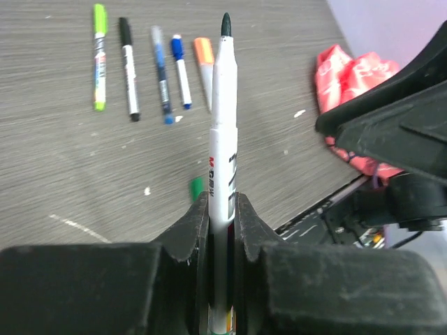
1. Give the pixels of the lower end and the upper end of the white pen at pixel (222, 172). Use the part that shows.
(218, 334) and (227, 13)
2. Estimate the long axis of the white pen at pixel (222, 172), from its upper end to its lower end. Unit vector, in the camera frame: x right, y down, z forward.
[-0.03, 0.97, 0.24]
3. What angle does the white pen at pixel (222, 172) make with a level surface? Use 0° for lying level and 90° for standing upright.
29 degrees
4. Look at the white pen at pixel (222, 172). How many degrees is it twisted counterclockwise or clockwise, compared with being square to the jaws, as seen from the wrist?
clockwise by 1 degree
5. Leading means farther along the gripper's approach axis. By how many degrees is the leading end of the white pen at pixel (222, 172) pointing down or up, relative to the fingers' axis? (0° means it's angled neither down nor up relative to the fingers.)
up by 54 degrees
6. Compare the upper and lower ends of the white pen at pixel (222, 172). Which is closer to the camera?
upper
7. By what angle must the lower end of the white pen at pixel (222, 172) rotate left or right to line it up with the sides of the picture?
turn it right by 2 degrees
